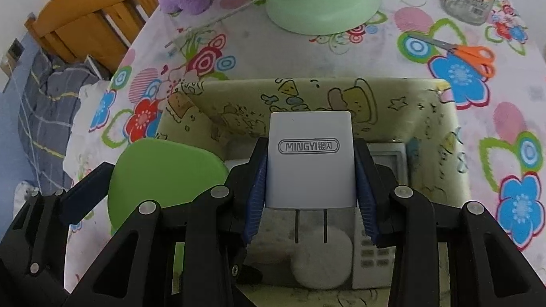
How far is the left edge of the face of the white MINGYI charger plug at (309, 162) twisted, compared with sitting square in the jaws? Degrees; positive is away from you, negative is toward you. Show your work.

Normal (right, down, forward): x=-0.17, y=-0.26, z=-0.95
Line between the fingertips: x=0.99, y=0.02, z=-0.15
Result: 2

